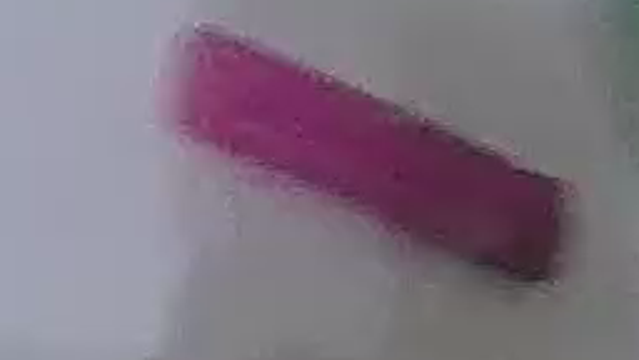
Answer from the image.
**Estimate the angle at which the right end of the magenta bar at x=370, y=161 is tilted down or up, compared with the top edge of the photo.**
Down by 25 degrees.

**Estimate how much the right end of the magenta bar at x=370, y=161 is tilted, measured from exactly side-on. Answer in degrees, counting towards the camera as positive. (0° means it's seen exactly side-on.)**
-23

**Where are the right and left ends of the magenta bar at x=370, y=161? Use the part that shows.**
x=566, y=256 and x=168, y=70

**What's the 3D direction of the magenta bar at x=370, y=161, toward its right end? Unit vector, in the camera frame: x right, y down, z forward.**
x=0.86, y=0.36, z=0.36

